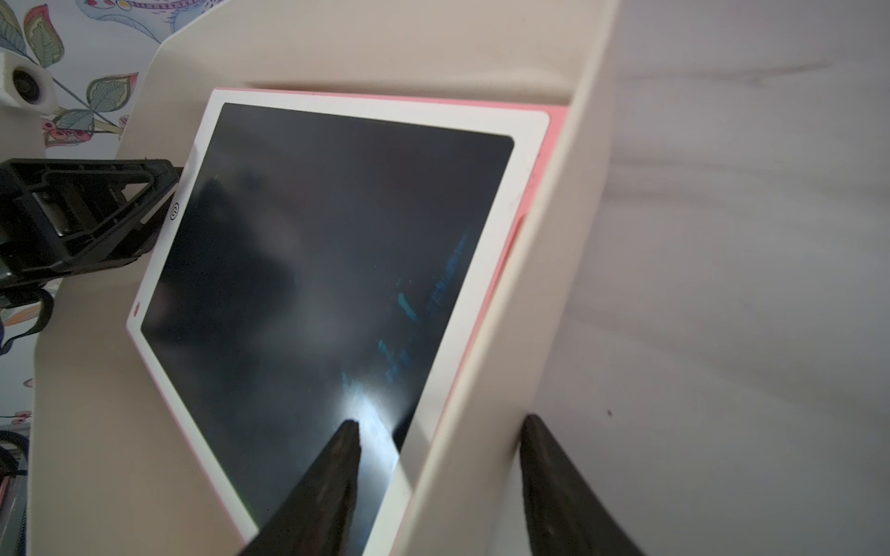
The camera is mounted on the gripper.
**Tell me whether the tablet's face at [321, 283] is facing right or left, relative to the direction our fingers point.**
Left.

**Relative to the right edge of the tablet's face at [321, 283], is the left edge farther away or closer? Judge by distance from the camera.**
Farther away.

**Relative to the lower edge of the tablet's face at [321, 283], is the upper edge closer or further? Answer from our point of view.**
Further.

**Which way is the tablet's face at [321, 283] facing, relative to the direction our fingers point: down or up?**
Up.

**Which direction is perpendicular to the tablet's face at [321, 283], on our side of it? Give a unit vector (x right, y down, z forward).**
[-0.47, -0.10, -0.88]

